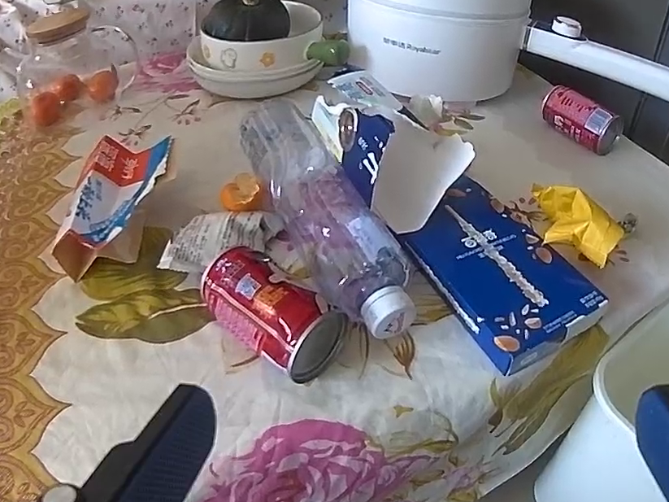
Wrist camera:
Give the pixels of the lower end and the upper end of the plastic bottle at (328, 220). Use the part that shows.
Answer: (398, 334) and (261, 104)
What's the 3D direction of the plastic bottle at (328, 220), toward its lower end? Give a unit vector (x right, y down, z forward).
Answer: [0.42, 0.72, -0.56]
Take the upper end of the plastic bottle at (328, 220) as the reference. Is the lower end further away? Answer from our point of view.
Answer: No.
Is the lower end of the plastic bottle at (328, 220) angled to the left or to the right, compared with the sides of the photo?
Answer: Right.
